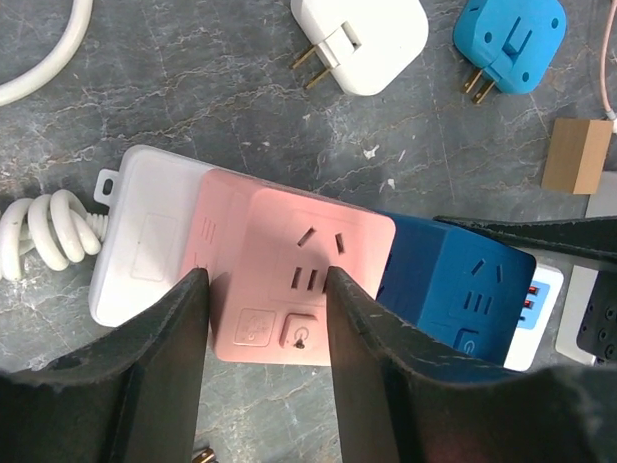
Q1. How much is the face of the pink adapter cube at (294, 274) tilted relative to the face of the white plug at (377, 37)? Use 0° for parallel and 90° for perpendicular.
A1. 5 degrees.

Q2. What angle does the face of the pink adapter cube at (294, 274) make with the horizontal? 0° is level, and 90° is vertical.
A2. 3 degrees.

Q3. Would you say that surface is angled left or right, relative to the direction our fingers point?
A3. Right.

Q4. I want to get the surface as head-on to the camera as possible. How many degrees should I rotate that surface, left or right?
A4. Turn it 27 degrees left.

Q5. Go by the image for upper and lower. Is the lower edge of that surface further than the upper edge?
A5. Yes.

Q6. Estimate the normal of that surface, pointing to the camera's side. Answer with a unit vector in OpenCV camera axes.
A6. x=0.46, y=0.23, z=-0.86

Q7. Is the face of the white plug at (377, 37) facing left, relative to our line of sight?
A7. No.

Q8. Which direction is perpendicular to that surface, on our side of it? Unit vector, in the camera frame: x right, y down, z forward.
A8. x=0.42, y=0.30, z=-0.86

